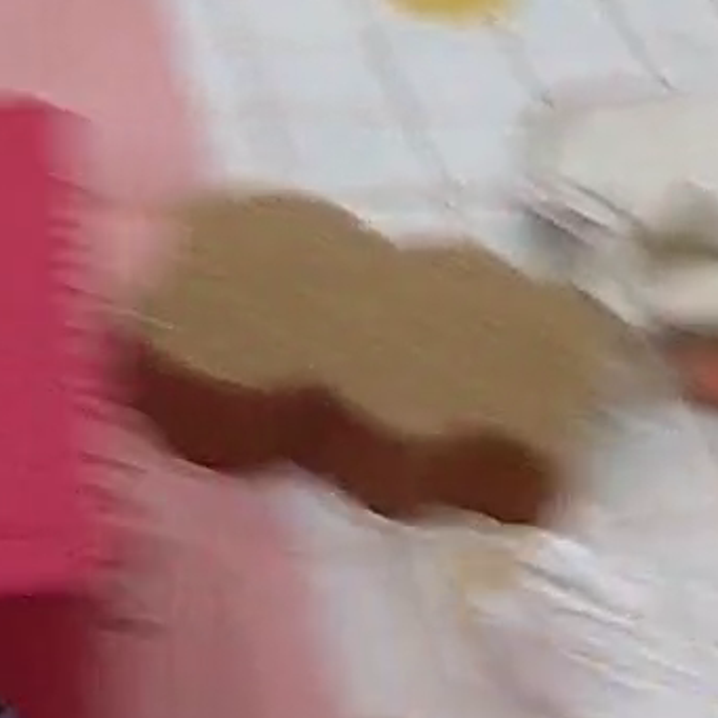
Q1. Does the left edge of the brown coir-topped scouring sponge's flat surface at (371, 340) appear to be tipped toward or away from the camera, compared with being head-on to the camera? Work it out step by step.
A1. Normal (right, down, forward): (0.12, -0.72, -0.68)
Result: Toward.

